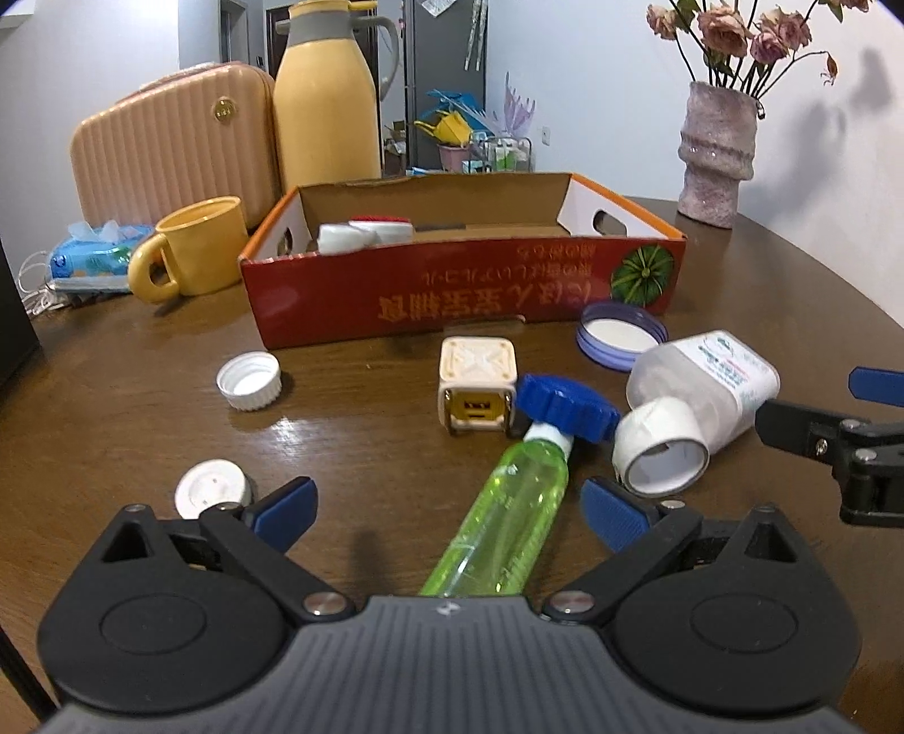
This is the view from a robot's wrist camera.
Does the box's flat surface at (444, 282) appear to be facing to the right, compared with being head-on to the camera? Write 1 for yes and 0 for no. 1
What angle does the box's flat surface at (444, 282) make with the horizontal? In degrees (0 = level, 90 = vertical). 86°
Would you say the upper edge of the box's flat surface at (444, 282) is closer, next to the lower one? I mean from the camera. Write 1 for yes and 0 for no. 1
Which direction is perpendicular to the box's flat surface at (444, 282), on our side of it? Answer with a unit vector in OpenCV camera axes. (0.17, 0.64, -0.75)
